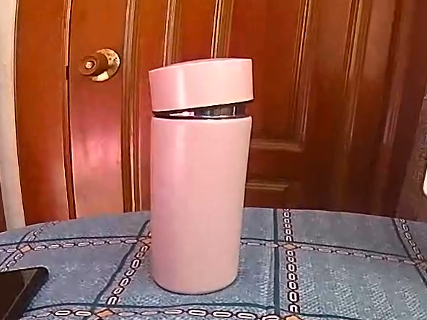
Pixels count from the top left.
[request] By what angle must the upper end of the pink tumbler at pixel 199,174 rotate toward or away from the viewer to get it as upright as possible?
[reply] Turn it away from the viewer by 2°.
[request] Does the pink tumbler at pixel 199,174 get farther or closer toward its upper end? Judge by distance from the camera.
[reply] Closer.
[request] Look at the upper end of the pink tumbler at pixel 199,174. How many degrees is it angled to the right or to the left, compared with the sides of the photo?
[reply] Right by 1°.
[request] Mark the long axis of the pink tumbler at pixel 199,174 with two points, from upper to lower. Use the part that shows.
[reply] 203,58 and 199,293
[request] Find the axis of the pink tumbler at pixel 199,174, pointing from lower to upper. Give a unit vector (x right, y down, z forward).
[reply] [0.01, -0.97, -0.24]
